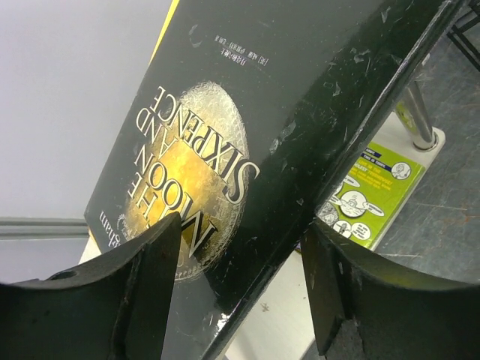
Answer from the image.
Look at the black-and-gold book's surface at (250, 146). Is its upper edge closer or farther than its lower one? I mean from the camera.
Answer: Farther.
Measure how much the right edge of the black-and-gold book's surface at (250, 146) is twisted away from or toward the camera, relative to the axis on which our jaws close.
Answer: 37 degrees toward.
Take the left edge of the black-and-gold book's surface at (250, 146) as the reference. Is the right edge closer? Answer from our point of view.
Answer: Yes.
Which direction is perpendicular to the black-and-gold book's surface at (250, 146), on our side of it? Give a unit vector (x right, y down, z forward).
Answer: x=-0.62, y=-0.12, z=-0.78
